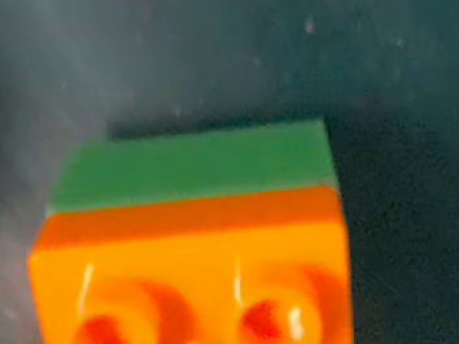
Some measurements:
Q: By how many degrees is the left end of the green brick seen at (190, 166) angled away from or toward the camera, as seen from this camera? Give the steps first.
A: Ends: left (46, 181); right (334, 150)
Axis, right to left (right, down, forward): x=-1.00, y=0.10, z=0.00
Result: Away by 3 degrees
